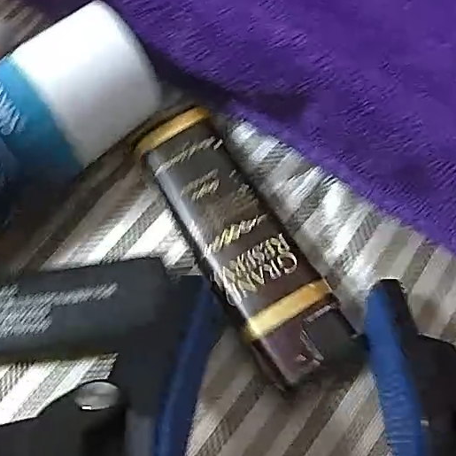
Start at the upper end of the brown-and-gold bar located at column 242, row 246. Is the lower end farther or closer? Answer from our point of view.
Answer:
closer
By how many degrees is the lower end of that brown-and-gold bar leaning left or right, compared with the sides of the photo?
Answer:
right by 33 degrees
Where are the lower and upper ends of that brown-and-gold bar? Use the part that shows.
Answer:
column 324, row 370 and column 163, row 120
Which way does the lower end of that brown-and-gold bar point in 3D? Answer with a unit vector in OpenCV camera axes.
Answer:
[0.50, 0.79, -0.37]
